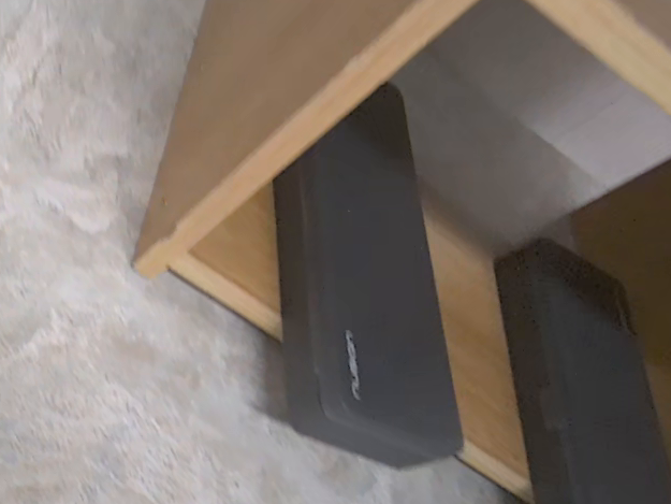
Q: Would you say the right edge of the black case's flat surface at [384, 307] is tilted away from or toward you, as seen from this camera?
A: Away from me.
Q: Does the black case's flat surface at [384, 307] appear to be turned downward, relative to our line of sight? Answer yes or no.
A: No.
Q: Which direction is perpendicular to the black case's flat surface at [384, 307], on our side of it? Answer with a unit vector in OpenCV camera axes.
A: (0.67, -0.48, -0.56)
